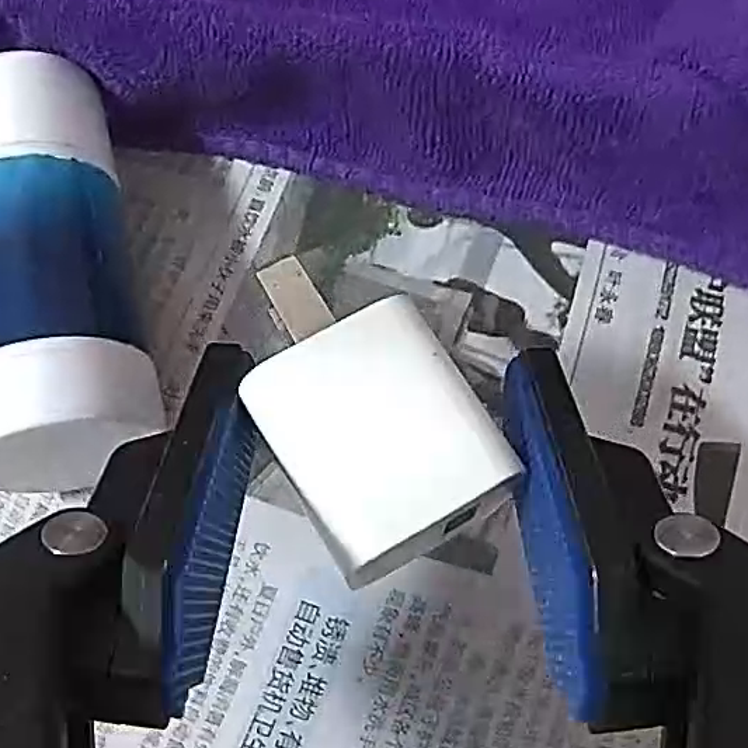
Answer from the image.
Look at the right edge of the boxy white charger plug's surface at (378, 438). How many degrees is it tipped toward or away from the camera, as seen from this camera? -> 7° toward
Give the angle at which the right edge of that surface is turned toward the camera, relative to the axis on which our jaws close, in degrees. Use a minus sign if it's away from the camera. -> 7
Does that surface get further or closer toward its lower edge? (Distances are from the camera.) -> Closer
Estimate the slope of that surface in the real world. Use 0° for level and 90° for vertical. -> 6°
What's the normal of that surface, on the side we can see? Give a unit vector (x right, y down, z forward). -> (-0.13, -0.24, -0.96)
